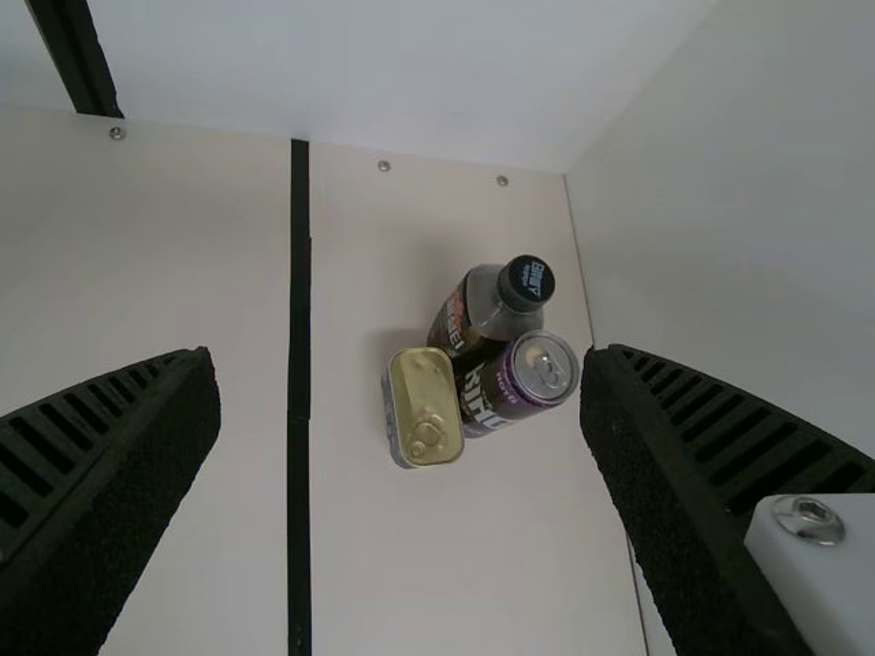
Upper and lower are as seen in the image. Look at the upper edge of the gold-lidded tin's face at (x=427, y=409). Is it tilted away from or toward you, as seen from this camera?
away from me
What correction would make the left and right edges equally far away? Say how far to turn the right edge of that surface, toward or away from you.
turn it toward me by 13°
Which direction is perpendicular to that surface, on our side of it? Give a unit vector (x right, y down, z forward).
x=0.24, y=-0.30, z=-0.92
